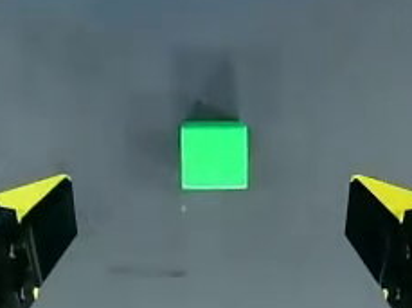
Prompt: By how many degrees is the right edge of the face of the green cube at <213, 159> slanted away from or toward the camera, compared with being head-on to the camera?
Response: 0 degrees

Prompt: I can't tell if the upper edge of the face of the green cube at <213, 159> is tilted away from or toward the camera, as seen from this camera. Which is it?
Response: Toward

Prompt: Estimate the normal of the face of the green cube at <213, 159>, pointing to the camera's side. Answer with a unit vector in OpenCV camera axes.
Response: (-0.01, 0.16, -0.99)

